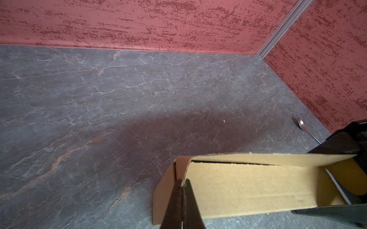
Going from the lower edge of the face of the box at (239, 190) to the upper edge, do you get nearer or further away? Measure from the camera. Further away.
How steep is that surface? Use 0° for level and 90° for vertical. 0°.
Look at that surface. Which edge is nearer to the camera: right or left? The left edge.
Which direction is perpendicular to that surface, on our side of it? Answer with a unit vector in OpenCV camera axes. [0.31, -0.54, -0.78]
